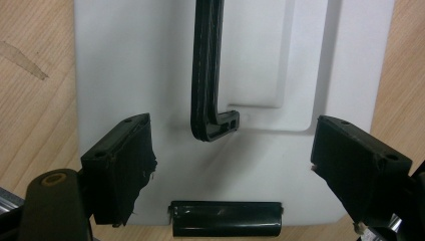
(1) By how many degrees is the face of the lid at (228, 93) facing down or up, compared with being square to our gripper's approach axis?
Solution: 10 degrees up
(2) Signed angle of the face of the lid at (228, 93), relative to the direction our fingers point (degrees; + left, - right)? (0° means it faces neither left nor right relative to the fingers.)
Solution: -7
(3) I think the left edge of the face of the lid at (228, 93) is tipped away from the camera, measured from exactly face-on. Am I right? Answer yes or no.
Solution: no
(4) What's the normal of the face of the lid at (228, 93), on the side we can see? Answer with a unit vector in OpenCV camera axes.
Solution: (0.12, 0.13, -0.98)
